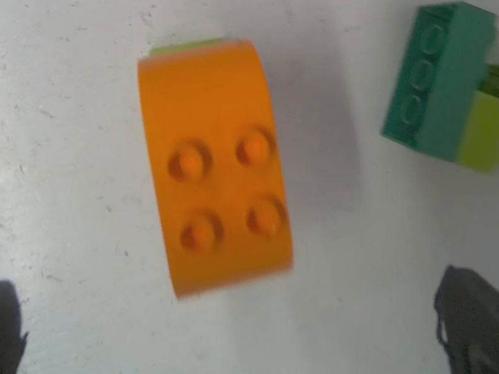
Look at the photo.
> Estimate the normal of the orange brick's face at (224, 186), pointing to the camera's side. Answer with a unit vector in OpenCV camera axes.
x=0.24, y=0.27, z=-0.93
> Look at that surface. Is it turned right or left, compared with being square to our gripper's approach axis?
right
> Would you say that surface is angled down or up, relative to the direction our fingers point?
up
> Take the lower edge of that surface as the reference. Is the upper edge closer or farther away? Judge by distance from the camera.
closer
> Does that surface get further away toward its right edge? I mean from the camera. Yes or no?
yes
